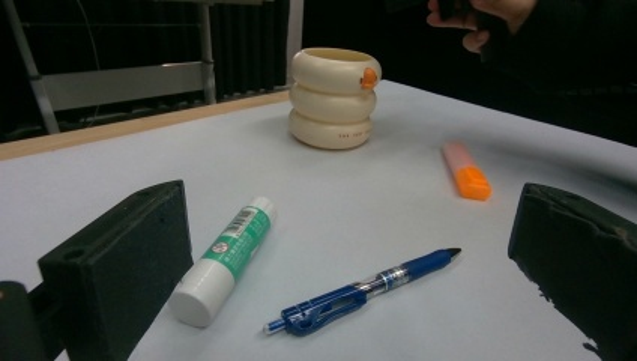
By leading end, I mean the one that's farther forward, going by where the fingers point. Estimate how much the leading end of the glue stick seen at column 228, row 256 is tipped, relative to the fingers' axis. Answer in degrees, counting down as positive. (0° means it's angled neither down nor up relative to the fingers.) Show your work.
Ends: upper column 268, row 199; lower column 182, row 322
Axis, lower to upper (right, down, forward): x=0.25, y=-0.49, z=0.83
Fingers: x=0.00, y=-0.30, z=0.95
Result: -13
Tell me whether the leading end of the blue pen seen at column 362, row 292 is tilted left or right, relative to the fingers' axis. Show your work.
Ends: right column 459, row 248; left column 265, row 335
Axis, left to right (right, down, forward): x=0.86, y=-0.20, z=0.46
Fingers: x=0.00, y=-0.30, z=0.95
Result: right
